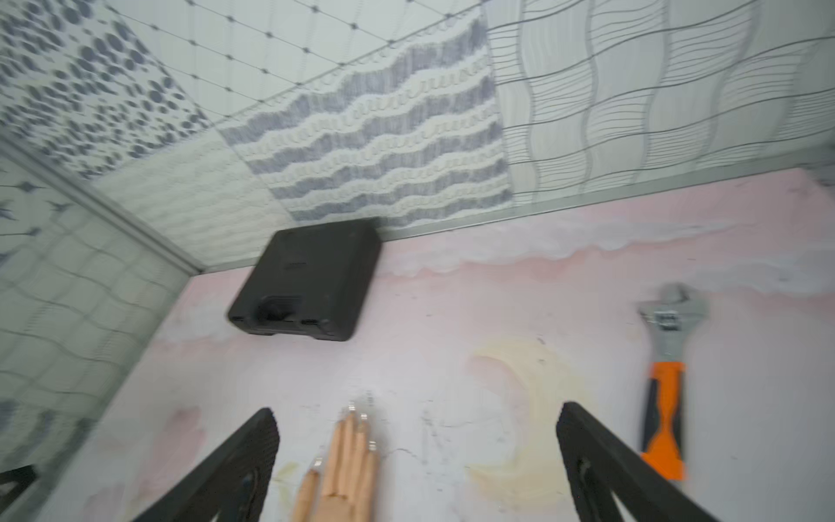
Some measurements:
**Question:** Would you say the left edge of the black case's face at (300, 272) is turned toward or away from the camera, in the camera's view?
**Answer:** away

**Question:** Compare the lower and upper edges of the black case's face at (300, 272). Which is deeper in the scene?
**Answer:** upper

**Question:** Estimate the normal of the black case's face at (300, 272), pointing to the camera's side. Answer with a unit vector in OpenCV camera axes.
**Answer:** [-0.36, -0.58, -0.73]

